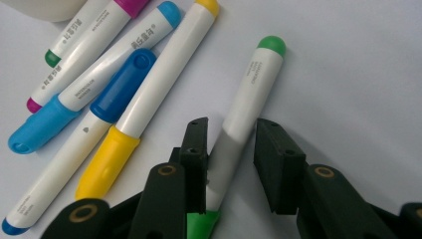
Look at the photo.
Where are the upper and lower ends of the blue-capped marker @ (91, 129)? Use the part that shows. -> (149, 50) and (11, 235)
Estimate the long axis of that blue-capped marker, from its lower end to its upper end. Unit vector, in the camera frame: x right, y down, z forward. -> [0.62, -0.78, -0.07]
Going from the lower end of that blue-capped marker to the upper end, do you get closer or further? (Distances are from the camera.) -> Closer
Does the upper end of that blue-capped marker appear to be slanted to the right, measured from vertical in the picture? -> Yes
